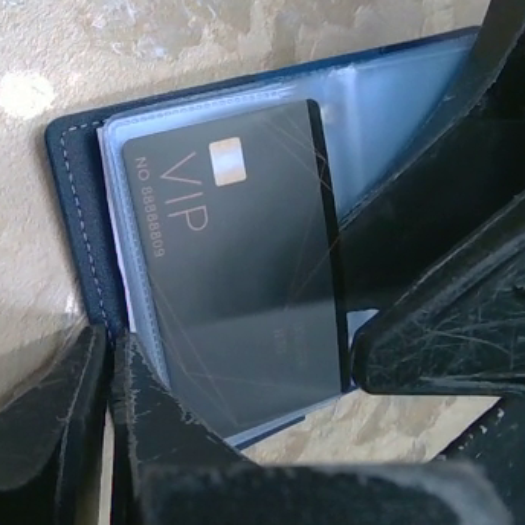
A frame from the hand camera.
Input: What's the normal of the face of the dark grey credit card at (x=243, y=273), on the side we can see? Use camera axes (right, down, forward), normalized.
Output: x=0.48, y=0.17, z=-0.86
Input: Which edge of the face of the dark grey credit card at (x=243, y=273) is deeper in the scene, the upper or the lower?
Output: The lower edge
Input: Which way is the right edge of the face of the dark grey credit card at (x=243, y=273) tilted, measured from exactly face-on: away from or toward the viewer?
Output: Away from the viewer
